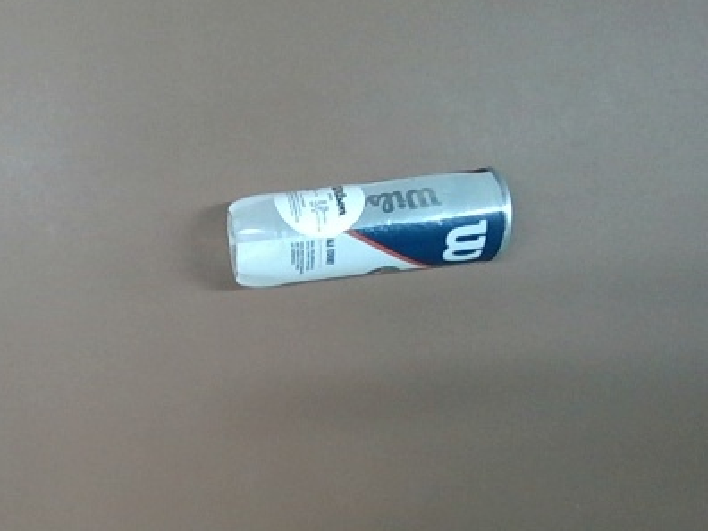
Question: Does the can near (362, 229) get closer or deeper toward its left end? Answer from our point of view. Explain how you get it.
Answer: Ends: left (229, 246); right (511, 210)
Axis, right to left (right, down, forward): x=-0.96, y=0.11, z=-0.25
Result: closer

